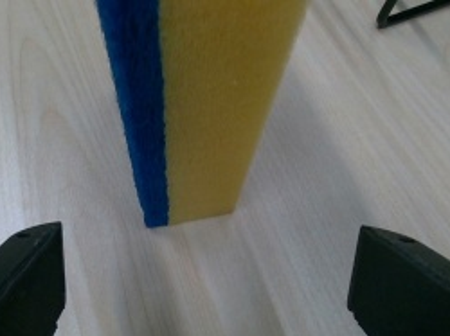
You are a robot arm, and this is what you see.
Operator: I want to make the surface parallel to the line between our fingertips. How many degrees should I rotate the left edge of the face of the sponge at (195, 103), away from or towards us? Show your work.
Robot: Normal (right, down, forward): [0.27, 0.86, -0.42]
Line between the fingertips: [0.99, 0.01, 0.15]
Result: Turn it away from us by 13°.
